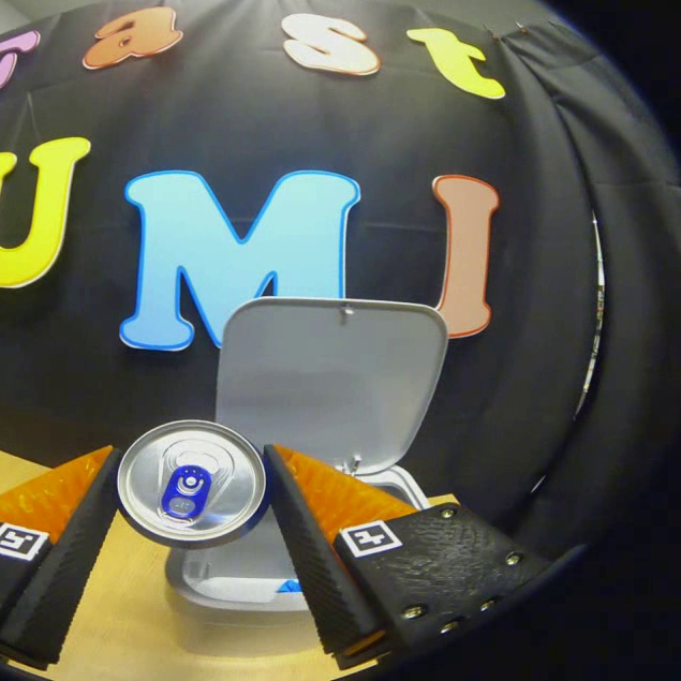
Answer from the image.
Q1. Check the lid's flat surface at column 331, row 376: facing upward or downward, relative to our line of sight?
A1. Down.

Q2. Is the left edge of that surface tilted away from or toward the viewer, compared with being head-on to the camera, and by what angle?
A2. Toward by 10 deg.

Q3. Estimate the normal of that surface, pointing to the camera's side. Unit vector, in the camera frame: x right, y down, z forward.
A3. x=0.19, y=0.34, z=-0.92

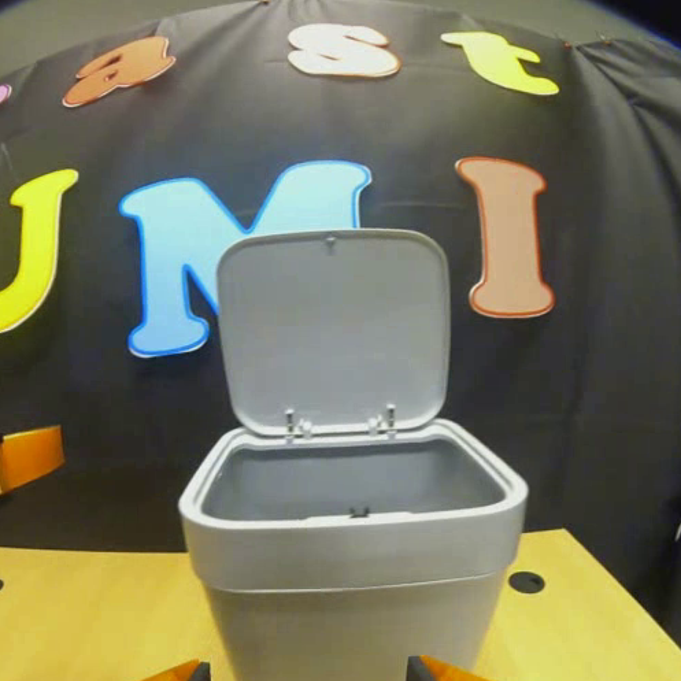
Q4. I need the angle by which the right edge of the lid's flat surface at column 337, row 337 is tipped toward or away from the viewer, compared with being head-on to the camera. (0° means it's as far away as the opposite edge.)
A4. Away by 2 deg.

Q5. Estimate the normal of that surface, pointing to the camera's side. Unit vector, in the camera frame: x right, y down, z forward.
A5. x=0.05, y=0.15, z=-0.99

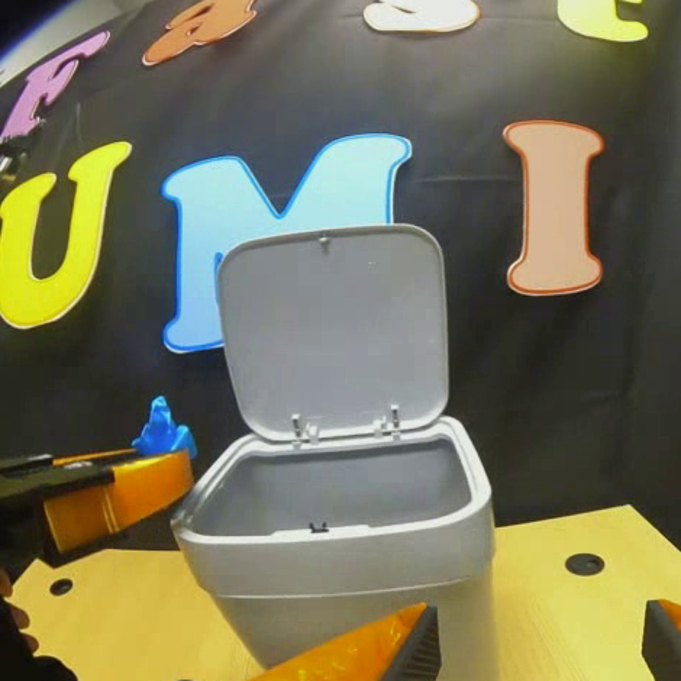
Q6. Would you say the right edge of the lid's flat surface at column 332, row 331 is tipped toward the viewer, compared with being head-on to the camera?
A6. Yes.

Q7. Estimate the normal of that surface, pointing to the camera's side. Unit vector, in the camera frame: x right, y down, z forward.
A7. x=-0.12, y=0.23, z=-0.97

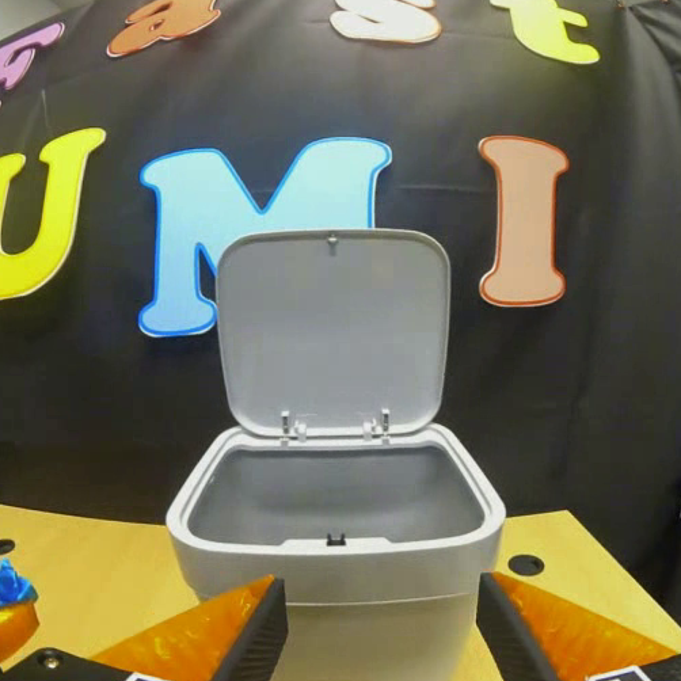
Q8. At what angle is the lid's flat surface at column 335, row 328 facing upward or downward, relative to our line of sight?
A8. Down by 13 deg.

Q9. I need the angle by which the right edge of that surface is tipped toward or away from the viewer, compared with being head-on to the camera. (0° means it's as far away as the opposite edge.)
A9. Toward by 1 deg.

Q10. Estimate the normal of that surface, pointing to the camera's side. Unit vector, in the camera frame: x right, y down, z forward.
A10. x=-0.01, y=0.25, z=-0.97

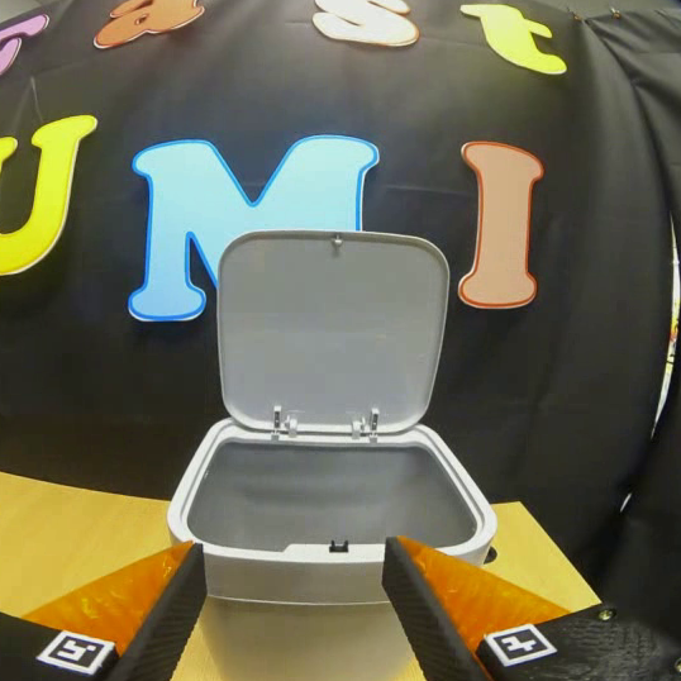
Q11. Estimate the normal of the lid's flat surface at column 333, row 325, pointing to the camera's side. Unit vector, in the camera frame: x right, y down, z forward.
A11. x=0.06, y=0.30, z=-0.95

